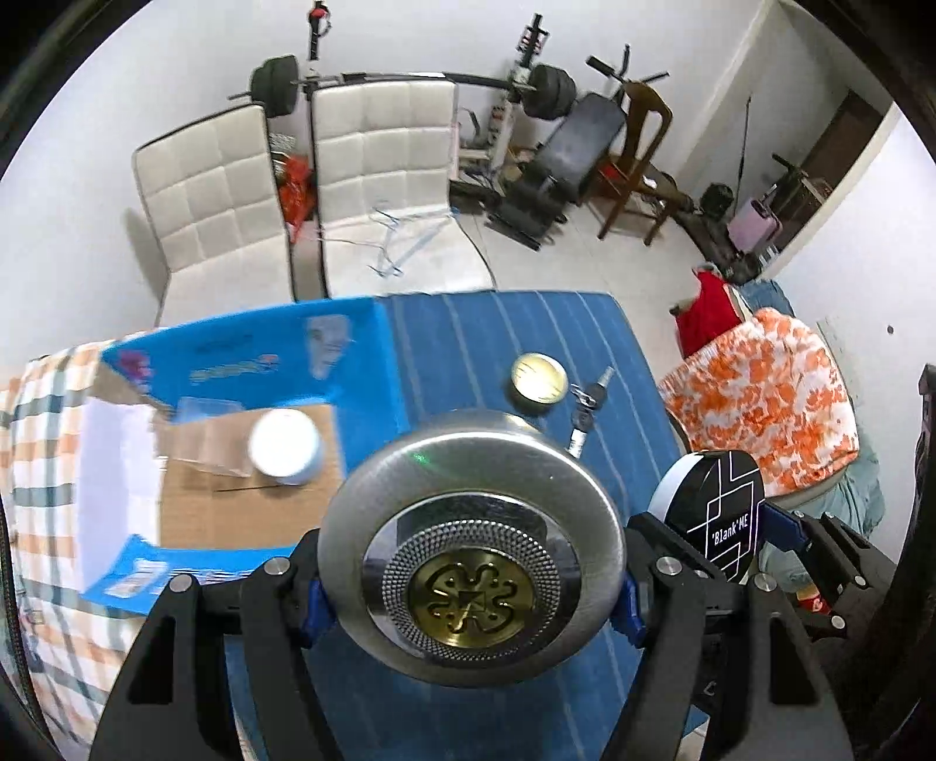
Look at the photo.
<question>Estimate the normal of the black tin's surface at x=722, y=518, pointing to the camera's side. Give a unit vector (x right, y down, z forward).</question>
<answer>(0.26, -0.16, -0.95)</answer>
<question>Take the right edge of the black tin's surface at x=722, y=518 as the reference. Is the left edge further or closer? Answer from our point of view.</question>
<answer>Closer.</answer>
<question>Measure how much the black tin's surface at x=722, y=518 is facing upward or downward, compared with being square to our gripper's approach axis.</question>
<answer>22° up.</answer>
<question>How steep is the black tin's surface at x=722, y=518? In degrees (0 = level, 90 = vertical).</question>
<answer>18°.</answer>
